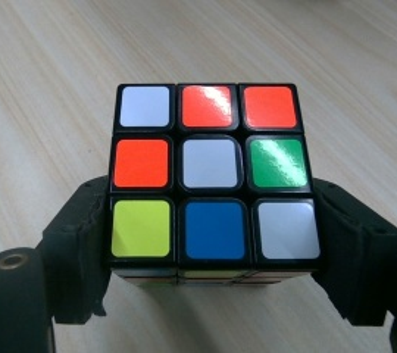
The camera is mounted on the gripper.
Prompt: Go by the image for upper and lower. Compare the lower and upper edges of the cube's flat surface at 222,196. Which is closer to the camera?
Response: Lower.

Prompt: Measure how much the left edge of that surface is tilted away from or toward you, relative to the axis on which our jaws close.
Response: 2° away.

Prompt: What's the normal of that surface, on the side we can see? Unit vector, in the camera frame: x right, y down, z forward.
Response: (0.04, -0.30, -0.95)

